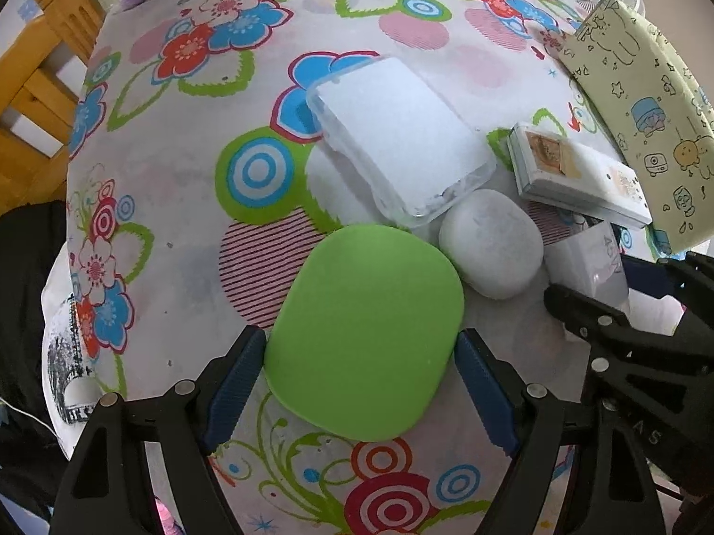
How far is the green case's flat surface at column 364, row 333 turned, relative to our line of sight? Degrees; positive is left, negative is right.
-2
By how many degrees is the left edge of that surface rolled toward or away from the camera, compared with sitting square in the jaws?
0 deg
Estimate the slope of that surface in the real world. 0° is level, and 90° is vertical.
8 deg
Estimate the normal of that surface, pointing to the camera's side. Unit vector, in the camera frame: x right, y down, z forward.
x=0.00, y=-0.27, z=-0.96
